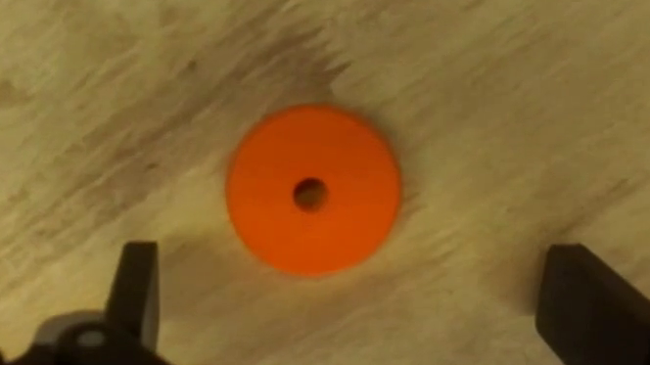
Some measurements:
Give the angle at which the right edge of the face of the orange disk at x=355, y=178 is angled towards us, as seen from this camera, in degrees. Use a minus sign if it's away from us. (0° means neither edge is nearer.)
-7
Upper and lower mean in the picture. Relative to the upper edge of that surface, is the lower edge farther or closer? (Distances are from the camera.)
Farther.
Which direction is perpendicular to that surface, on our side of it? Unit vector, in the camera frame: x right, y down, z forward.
(0.07, 0.22, -0.97)
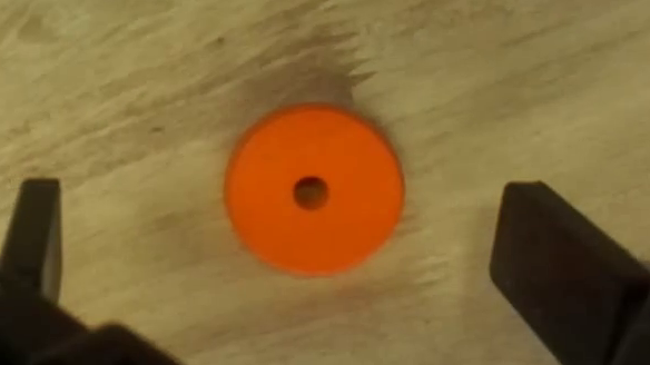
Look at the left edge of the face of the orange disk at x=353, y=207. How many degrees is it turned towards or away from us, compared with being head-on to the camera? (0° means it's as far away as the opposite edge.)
6 degrees towards us.
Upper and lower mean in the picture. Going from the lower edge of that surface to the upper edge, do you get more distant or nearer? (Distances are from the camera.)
Nearer.
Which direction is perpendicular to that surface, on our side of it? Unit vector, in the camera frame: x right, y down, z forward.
(0.07, 0.23, -0.97)
